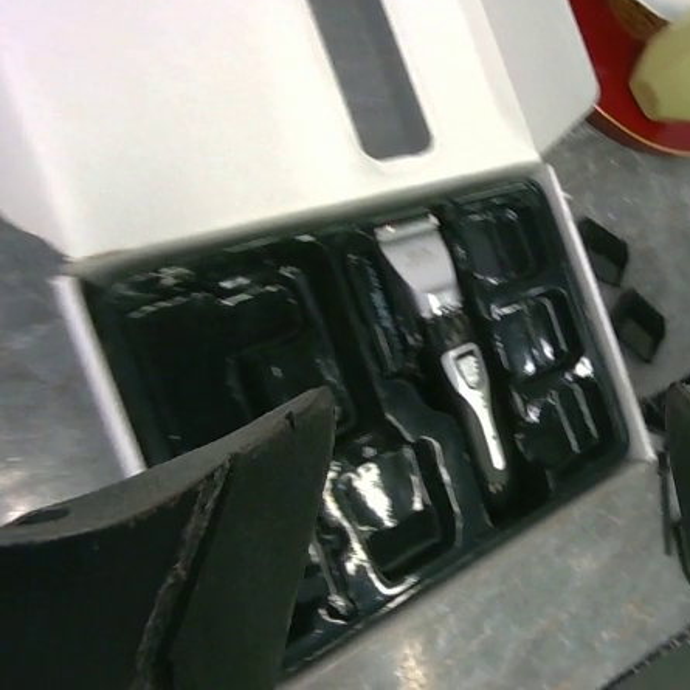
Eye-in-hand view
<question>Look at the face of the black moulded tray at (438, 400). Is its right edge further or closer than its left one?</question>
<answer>Further.</answer>
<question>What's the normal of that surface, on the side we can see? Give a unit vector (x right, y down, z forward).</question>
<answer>[0.29, -0.14, -0.95]</answer>
